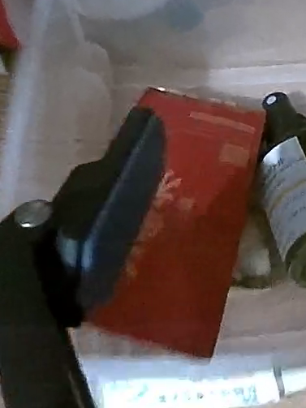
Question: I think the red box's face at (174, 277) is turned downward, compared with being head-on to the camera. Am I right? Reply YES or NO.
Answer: NO

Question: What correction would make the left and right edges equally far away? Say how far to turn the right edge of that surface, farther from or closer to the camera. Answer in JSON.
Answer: {"turn": "closer", "degrees": 2}

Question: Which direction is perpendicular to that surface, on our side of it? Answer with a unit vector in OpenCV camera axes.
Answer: [0.02, -0.75, -0.66]

